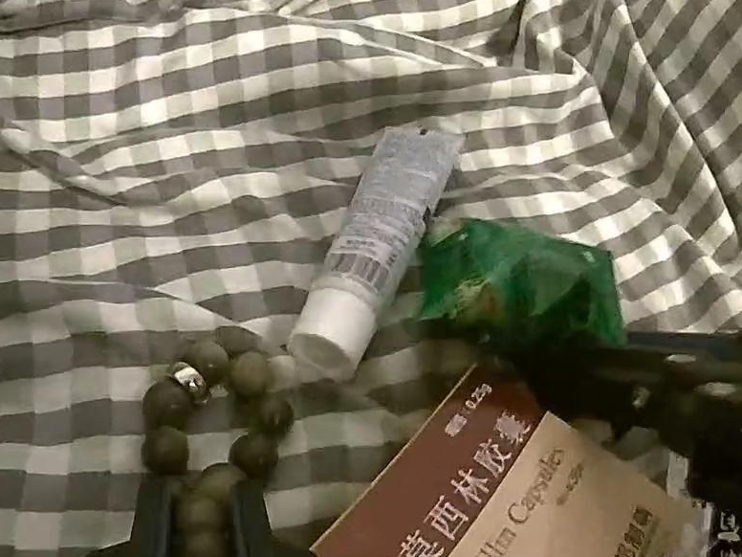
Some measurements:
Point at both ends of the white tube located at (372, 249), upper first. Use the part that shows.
(430, 118) and (309, 378)

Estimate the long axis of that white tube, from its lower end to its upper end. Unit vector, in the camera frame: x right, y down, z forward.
x=0.29, y=-0.63, z=0.72

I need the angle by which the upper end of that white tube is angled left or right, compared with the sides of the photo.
right by 25°

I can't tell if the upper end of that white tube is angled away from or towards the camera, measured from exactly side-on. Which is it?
away

